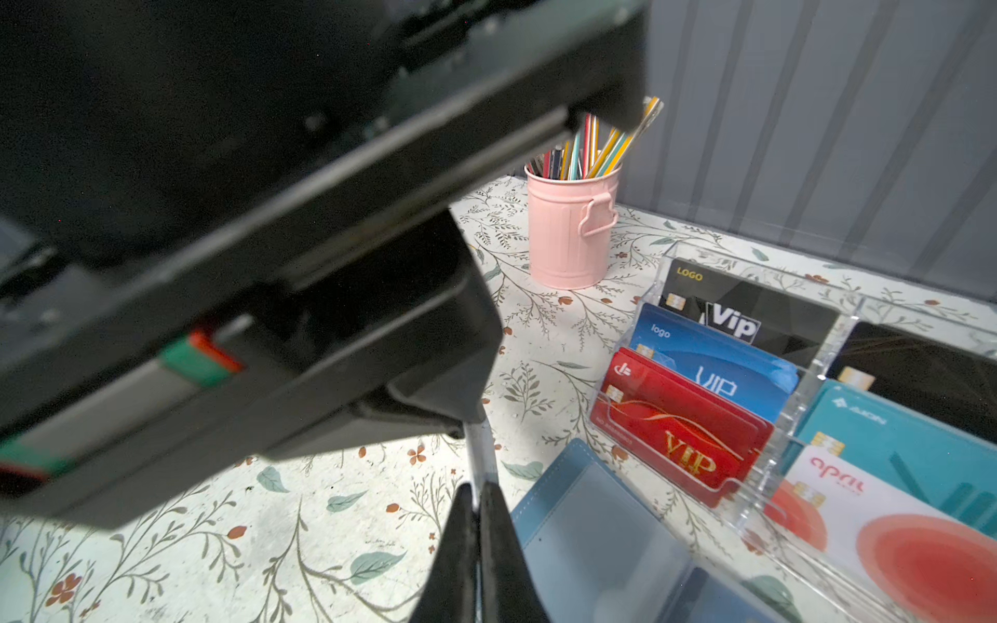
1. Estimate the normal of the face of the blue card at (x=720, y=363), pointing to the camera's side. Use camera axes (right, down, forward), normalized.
x=-0.66, y=0.02, z=-0.75
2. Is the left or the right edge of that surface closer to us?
right
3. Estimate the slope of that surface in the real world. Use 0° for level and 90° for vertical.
60 deg
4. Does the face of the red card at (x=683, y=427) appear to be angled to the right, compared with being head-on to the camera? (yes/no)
no
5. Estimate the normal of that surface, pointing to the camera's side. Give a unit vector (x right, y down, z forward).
x=-0.66, y=0.04, z=-0.75
